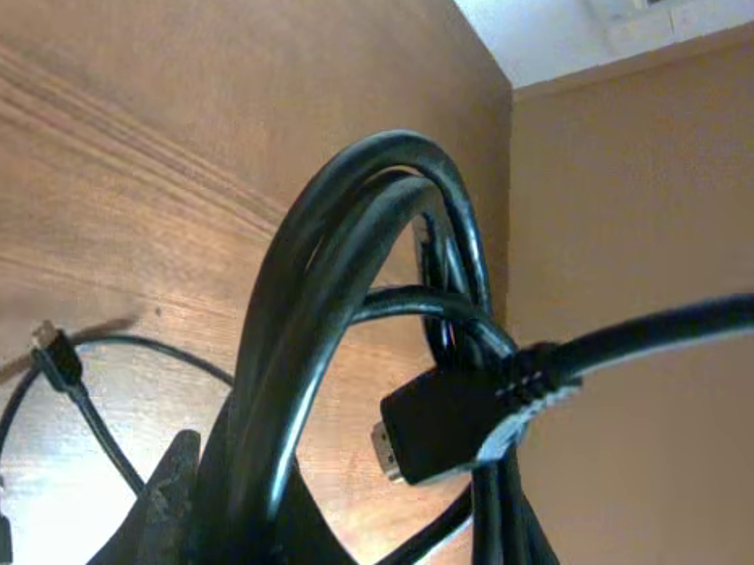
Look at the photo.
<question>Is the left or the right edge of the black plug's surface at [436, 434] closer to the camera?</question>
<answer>The right edge</answer>
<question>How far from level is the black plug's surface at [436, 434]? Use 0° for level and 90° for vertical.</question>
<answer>87°</answer>
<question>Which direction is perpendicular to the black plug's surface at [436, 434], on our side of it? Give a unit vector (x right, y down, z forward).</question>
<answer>x=-0.44, y=-0.23, z=-0.87</answer>
